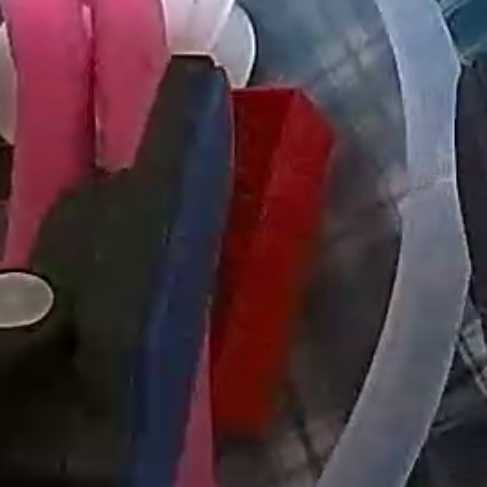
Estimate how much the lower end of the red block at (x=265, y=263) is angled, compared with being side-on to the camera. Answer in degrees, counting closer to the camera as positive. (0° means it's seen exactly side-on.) 23
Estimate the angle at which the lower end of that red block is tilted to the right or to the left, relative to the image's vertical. 10 deg to the left.
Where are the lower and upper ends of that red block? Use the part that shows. (x=235, y=436) and (x=296, y=88)
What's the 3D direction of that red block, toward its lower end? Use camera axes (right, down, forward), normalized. (-0.17, 0.90, -0.39)
